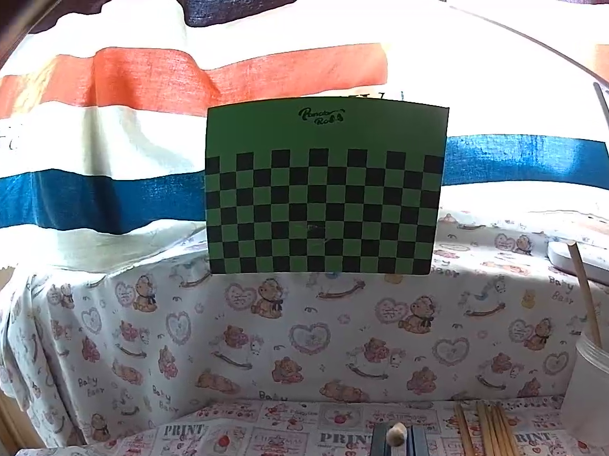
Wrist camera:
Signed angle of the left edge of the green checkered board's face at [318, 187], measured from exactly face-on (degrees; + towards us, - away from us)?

-6

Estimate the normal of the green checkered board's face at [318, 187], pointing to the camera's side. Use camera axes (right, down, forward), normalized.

x=-0.13, y=0.19, z=-0.97

